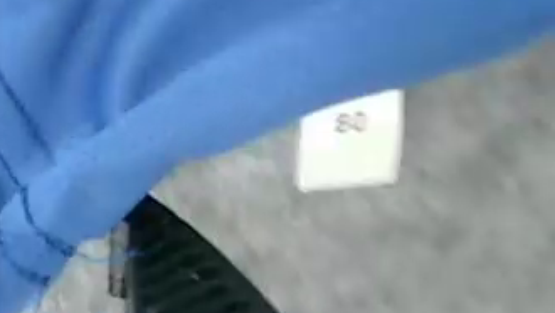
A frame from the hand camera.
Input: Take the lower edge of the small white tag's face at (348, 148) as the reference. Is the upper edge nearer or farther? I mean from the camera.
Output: nearer
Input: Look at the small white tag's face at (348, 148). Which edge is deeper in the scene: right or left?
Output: right
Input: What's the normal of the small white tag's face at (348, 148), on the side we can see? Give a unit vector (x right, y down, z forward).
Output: x=0.29, y=0.46, z=-0.84
